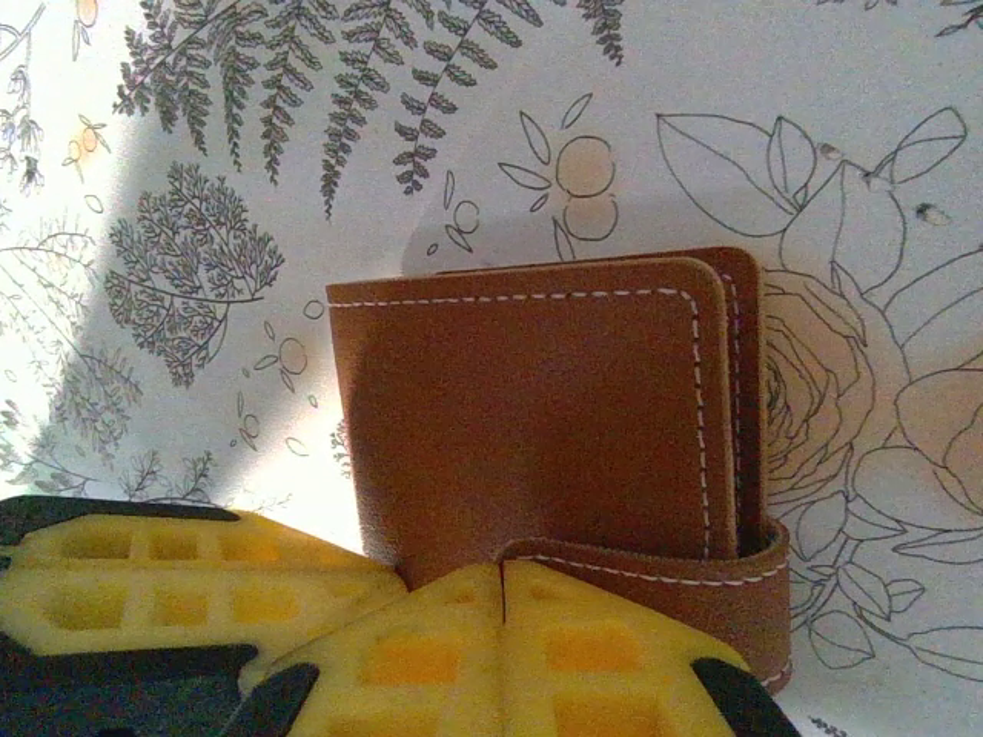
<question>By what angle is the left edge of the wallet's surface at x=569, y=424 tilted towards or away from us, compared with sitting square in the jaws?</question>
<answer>33° away.</answer>
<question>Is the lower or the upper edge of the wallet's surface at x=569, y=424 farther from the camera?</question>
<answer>Lower.</answer>
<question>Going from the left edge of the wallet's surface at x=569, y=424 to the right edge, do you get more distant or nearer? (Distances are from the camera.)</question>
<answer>Nearer.</answer>
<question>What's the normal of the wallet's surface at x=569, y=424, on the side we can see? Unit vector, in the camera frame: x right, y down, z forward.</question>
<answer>[-0.54, 0.23, -0.81]</answer>
